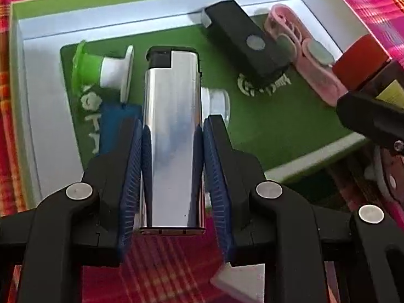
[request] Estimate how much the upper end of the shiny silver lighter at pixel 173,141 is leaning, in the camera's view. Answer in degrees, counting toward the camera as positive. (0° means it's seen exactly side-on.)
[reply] -19
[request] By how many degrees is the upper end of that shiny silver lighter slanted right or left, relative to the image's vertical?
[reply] 0 degrees
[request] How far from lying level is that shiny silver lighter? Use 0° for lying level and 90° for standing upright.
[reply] 8 degrees
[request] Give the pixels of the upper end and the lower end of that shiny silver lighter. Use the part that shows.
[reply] 173,46 and 173,234
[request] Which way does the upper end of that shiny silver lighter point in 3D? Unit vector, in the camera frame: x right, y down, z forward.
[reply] [-0.04, -0.96, 0.27]
